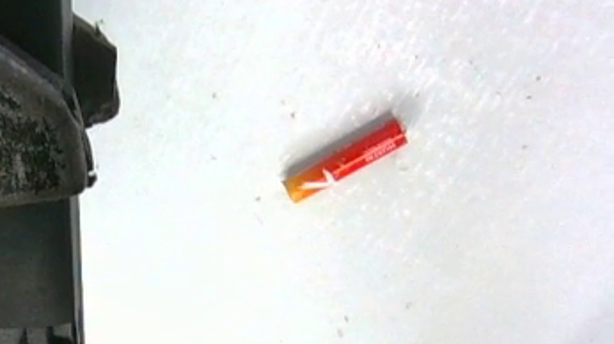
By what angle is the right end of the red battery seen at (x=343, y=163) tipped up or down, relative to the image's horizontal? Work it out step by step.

Ends: right (x=403, y=130); left (x=288, y=193)
Result: up by 29 degrees

